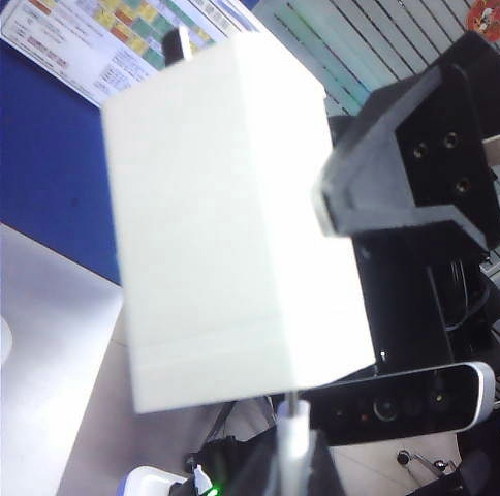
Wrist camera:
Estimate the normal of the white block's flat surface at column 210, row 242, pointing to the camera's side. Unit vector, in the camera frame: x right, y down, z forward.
x=-0.52, y=-0.10, z=-0.85
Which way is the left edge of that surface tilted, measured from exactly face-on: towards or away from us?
Away.
